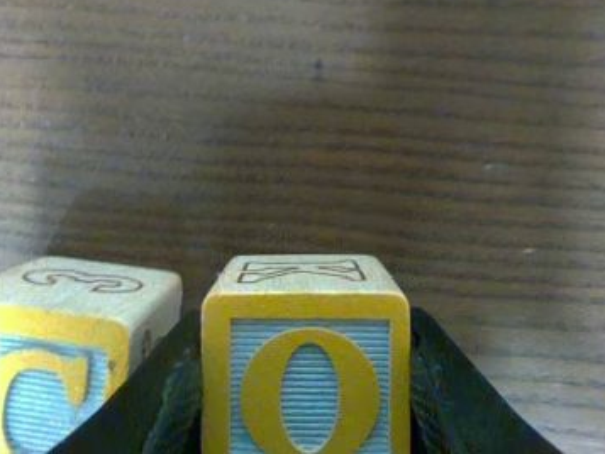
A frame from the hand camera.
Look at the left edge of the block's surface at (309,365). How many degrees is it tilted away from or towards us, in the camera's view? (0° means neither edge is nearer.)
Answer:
1° towards
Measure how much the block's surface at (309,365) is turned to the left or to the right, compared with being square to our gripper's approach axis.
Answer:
0°
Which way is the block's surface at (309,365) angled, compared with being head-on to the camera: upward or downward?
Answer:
Down
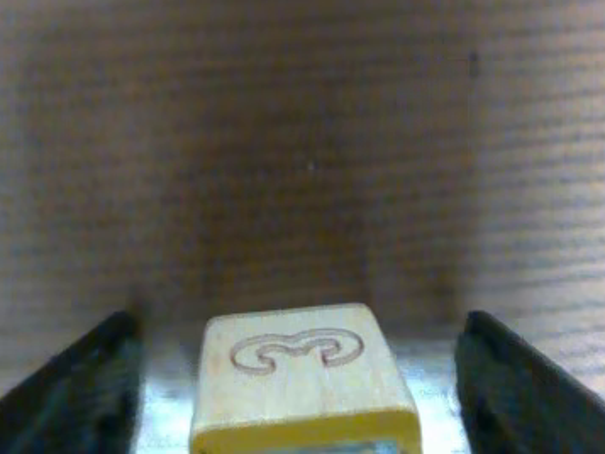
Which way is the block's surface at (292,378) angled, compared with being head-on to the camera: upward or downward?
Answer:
Up
